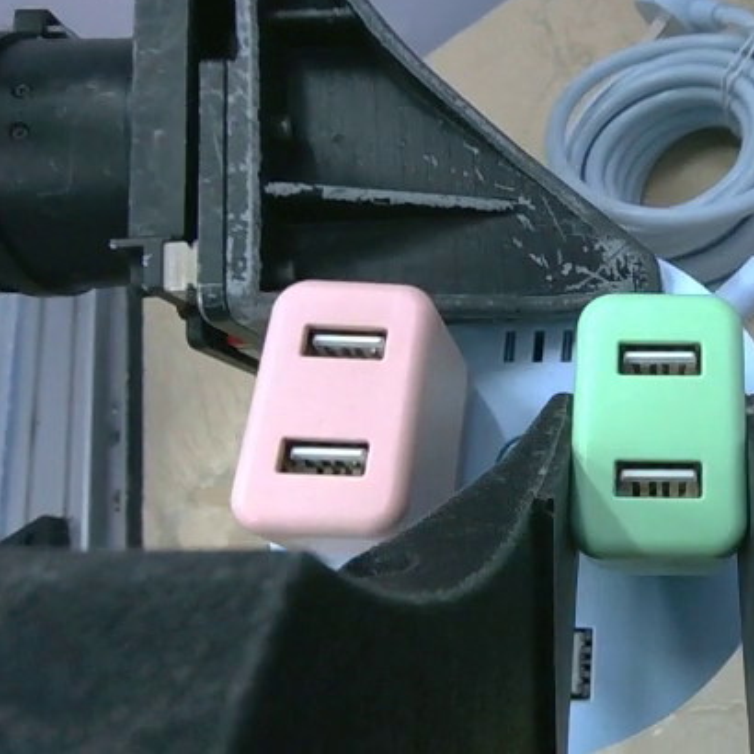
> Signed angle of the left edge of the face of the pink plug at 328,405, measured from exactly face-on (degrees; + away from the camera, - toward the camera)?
20
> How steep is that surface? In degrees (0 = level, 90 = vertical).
27°
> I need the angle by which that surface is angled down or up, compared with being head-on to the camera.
12° up
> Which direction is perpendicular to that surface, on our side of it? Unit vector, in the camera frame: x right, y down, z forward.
[-0.28, -0.22, -0.93]
